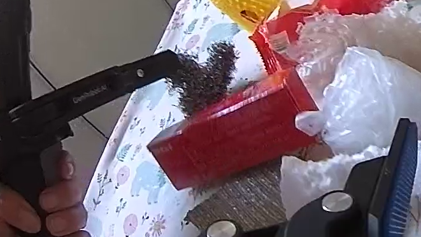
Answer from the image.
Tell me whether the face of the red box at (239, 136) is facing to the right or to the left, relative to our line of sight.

Left.

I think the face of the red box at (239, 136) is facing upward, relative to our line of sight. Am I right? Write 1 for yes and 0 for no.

0

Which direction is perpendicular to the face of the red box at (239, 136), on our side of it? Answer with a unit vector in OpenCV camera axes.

[-0.45, 0.45, -0.77]

